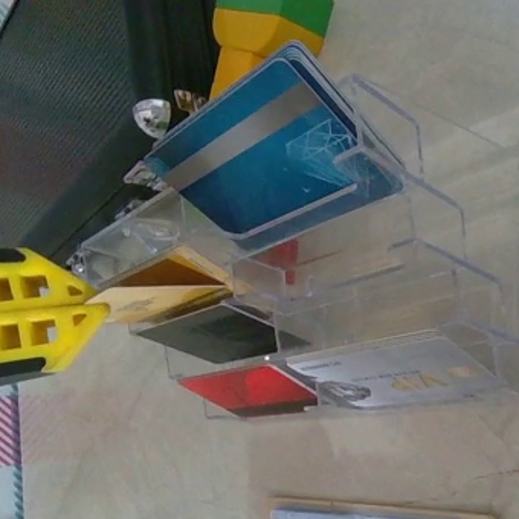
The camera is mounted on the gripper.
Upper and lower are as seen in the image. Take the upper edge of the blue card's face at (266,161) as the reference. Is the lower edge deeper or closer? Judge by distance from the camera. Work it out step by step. Normal (right, down, forward): x=-0.40, y=0.70, z=-0.59
Result: deeper
